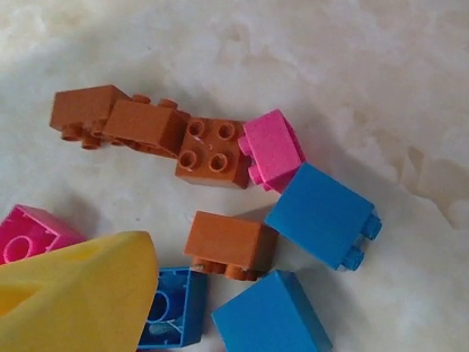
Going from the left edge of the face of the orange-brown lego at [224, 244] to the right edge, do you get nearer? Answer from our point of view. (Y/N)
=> Y
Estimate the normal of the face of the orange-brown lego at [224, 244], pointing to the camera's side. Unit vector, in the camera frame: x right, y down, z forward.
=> x=-0.33, y=-0.23, z=-0.91
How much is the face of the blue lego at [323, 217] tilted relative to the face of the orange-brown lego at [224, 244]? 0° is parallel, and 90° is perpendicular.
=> 1 deg
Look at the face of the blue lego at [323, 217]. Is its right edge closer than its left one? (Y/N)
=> Y
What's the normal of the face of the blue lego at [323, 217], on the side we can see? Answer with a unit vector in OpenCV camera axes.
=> x=-0.34, y=-0.24, z=-0.91
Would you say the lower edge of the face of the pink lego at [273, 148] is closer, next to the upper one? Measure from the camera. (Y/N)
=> Y
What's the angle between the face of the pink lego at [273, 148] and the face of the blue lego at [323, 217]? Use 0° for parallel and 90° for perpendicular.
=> 1 deg
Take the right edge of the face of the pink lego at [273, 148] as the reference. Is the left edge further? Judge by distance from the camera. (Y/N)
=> Y
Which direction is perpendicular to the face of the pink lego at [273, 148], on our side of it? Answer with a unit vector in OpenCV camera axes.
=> x=-0.33, y=-0.23, z=-0.92
